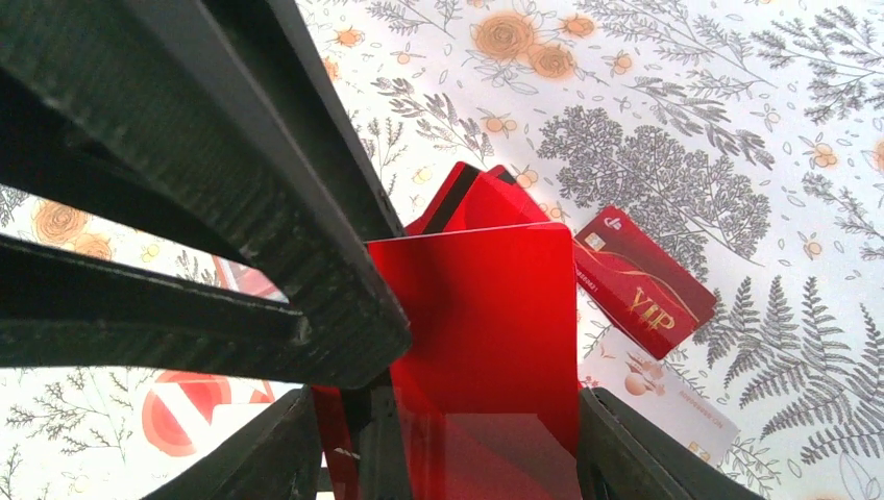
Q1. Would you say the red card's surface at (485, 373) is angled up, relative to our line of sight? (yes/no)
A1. no

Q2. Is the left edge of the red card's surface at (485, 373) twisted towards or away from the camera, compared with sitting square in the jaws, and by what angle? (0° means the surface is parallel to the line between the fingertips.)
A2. 0°

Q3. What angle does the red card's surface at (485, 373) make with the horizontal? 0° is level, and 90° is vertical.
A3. 30°

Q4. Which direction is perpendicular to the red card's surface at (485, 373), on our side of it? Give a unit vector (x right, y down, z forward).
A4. (-0.04, 0.20, -0.98)

